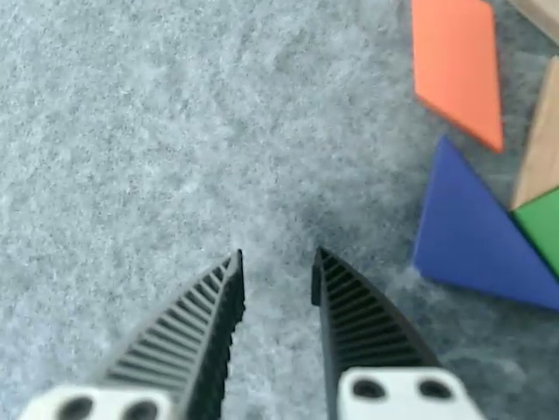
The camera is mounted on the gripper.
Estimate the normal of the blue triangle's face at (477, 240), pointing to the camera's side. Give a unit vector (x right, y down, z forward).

[-0.36, -0.14, -0.92]

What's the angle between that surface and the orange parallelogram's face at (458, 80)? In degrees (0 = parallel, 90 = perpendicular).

2 degrees

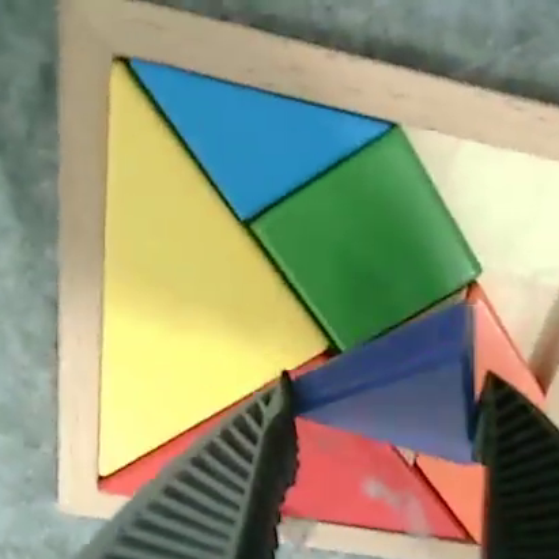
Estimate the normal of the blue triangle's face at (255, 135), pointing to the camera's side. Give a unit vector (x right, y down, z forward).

[-0.11, 0.41, -0.91]

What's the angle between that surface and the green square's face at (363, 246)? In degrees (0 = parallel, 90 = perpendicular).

1 degree

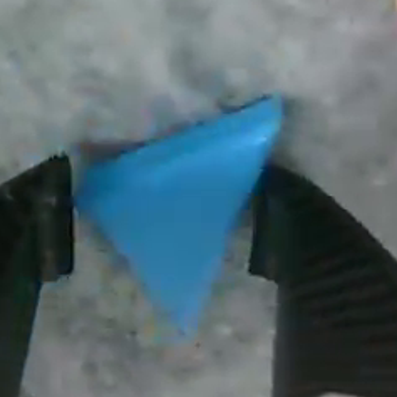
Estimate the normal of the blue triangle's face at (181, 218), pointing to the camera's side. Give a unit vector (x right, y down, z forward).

[-0.05, 0.68, -0.74]

